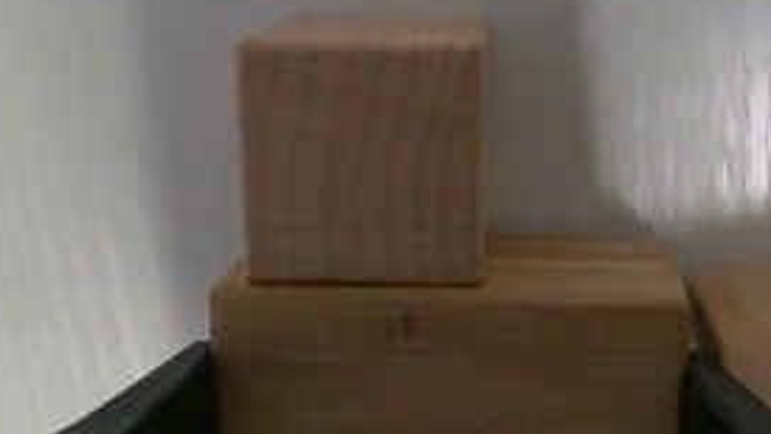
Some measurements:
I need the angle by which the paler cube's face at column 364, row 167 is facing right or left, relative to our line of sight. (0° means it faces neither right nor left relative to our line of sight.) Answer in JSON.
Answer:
{"direction": "left", "degrees": 7}
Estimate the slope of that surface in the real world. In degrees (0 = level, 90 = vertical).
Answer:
3 deg.
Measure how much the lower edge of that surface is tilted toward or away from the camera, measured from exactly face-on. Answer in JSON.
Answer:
{"direction": "away", "degrees": 11}
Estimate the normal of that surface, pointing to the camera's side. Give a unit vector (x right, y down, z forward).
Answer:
x=-0.11, y=0.23, z=-0.97
